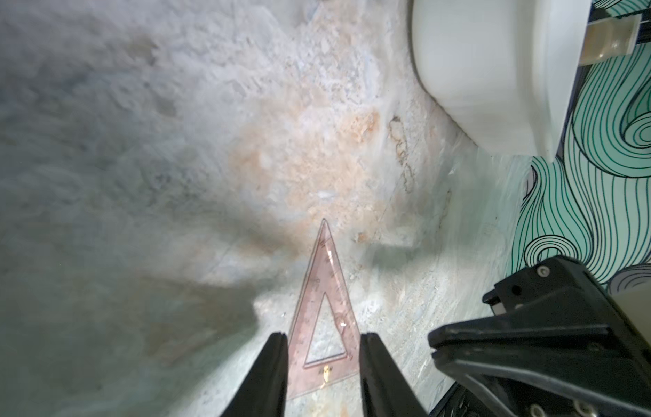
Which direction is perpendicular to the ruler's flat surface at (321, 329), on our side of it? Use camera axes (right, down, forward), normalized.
(0.69, 0.16, -0.71)
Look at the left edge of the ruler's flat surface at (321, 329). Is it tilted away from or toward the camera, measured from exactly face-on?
Toward
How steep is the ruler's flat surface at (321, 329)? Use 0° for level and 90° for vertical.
0 degrees
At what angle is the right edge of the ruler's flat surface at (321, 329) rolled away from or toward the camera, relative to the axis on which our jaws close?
43 degrees away
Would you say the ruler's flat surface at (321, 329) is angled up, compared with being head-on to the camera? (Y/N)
N
